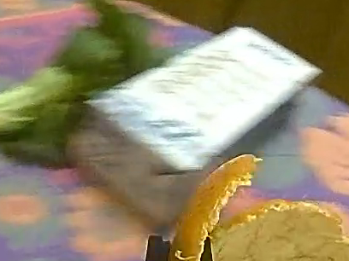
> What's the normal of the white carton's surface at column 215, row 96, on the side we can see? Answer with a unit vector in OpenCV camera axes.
[0.27, -0.74, -0.62]
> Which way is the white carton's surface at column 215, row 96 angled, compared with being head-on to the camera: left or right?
Right
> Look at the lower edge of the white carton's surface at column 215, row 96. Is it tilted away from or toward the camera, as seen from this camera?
Toward
